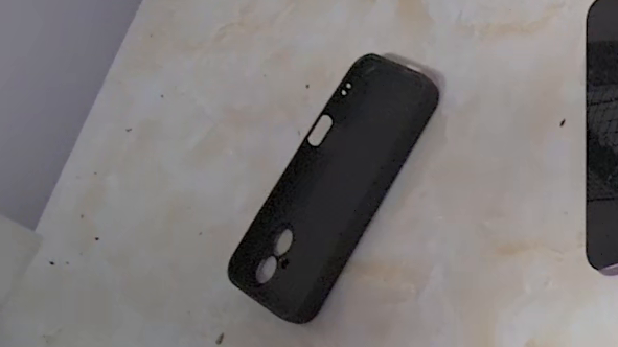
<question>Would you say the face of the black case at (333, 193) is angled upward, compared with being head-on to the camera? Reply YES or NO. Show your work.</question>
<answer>Normal (right, down, forward): [-0.78, -0.44, -0.45]
Result: YES</answer>
